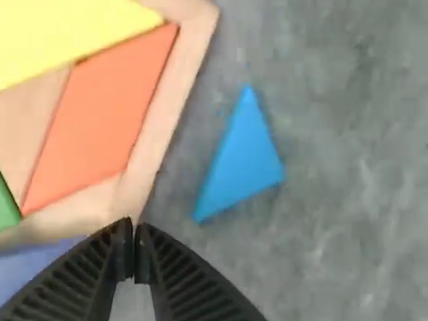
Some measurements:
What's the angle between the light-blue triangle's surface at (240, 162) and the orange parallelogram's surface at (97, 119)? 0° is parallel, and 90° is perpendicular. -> 3 deg
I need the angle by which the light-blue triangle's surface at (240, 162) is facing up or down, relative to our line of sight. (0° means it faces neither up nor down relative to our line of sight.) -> 8 deg down
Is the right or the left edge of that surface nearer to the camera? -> the left edge
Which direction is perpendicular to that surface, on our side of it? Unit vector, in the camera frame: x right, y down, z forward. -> x=0.21, y=0.13, z=-0.97
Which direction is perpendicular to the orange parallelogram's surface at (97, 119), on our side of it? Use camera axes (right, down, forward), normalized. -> x=0.27, y=0.12, z=-0.96
